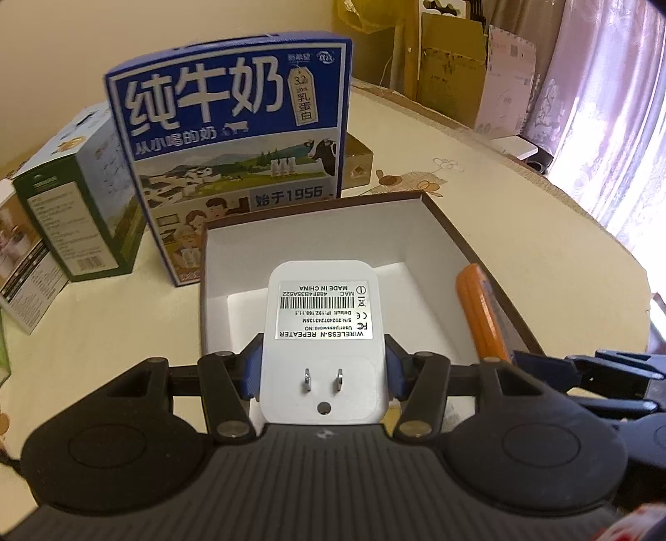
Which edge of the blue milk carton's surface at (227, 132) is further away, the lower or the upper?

The lower edge

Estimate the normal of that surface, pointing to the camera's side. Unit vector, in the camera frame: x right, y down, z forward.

(0.32, 0.70, -0.64)

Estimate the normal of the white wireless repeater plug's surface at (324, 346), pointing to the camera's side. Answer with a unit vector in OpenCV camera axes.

(0.01, -0.51, -0.86)

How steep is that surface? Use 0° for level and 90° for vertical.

11°

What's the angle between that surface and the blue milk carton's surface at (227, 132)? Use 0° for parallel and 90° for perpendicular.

79°

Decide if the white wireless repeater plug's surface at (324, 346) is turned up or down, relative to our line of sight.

Up

